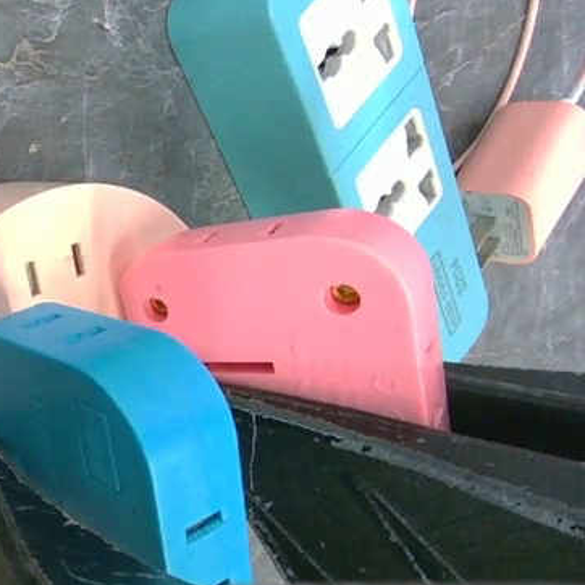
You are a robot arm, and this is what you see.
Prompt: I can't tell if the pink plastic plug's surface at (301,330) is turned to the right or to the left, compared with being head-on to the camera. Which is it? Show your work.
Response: Normal (right, down, forward): (-0.34, 0.39, -0.86)
Result: to the left

